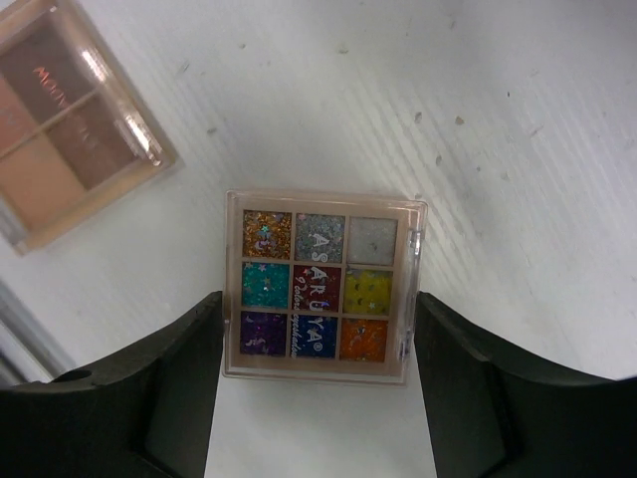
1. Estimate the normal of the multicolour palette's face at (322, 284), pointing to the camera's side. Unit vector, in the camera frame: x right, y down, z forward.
(-0.03, 0.08, -1.00)
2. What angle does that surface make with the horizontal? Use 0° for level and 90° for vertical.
8 degrees
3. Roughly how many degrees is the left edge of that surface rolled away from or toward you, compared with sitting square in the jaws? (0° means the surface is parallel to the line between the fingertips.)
1 degree away from me
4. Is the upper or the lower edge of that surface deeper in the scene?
the lower edge
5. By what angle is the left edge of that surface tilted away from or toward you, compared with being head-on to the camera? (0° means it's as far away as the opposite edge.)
1 degree away from me
